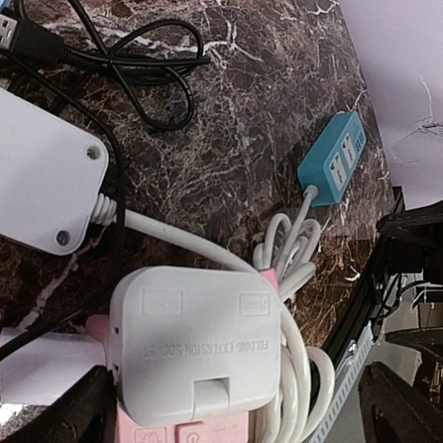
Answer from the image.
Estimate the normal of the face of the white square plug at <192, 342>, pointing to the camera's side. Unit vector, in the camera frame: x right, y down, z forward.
(0.50, -0.19, -0.84)

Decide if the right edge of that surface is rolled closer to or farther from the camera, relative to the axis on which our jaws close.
farther

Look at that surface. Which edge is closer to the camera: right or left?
left

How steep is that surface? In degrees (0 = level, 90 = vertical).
17 degrees

